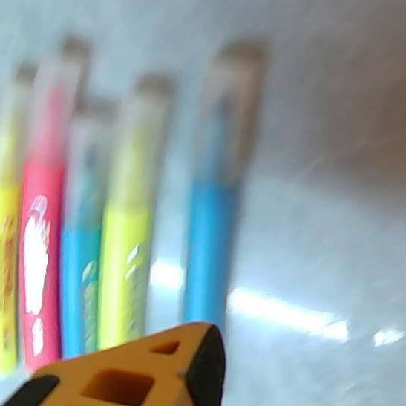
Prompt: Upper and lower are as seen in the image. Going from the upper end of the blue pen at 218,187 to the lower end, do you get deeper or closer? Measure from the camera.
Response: deeper

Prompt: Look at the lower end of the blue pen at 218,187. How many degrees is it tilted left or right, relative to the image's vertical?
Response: left by 8°

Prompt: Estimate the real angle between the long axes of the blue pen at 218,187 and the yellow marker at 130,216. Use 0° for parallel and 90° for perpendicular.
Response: 2°

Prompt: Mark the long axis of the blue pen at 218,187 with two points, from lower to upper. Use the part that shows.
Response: 202,327 and 239,46

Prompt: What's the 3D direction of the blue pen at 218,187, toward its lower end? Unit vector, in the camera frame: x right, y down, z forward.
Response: x=-0.14, y=0.97, z=0.19

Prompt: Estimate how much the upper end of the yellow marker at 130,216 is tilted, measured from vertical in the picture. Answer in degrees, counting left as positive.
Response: -5

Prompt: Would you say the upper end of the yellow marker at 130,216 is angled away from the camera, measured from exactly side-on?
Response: no

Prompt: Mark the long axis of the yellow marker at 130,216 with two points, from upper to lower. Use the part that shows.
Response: 148,78 and 123,352

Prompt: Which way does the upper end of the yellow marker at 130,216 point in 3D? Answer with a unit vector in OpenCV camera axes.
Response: x=0.13, y=-0.98, z=-0.15

